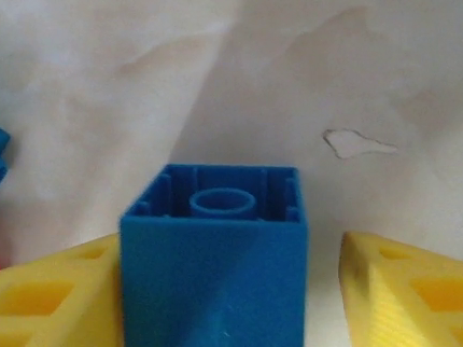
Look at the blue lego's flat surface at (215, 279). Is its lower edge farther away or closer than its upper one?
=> Farther away.
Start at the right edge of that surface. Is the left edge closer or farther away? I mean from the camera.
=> Farther away.
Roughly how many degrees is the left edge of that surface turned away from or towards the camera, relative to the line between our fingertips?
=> 5° away from the camera.
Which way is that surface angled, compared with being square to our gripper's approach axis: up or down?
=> Up.
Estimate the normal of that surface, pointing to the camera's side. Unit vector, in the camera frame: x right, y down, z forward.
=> (-0.11, 0.31, -0.94)
